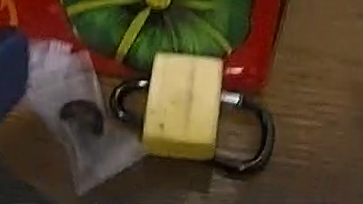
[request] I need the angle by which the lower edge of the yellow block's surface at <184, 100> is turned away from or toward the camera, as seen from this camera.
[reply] Toward by 29 deg
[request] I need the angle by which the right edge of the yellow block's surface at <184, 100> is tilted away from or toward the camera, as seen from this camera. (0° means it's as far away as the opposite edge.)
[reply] 0 deg
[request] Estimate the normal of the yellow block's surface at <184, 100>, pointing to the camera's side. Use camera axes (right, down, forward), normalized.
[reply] (-0.01, -0.48, -0.87)
